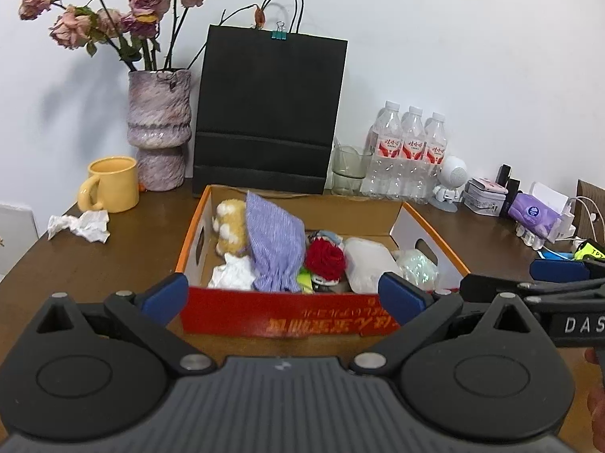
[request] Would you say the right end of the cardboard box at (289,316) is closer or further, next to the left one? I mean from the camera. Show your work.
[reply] Ends: right (398,314); left (180,308)
Axis, left to right (right, down, forward): (0.97, 0.08, 0.21)
Result: further
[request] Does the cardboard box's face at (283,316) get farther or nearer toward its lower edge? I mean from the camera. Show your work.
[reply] Normal (right, down, forward): (0.13, 0.56, -0.82)
Result: farther
